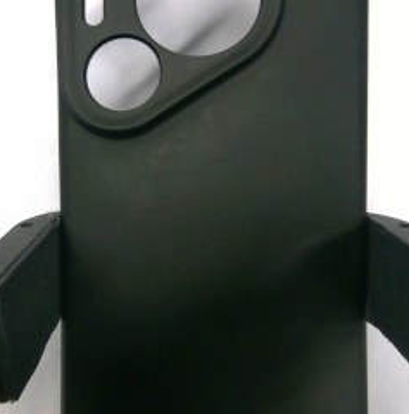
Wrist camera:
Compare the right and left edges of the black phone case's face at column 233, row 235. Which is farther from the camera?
right

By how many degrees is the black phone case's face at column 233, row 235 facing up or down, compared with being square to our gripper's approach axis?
14° up

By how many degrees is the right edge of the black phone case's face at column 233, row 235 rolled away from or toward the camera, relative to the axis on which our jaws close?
1° away

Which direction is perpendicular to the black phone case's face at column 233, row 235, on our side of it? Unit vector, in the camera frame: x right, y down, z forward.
[0.08, 0.06, -0.99]

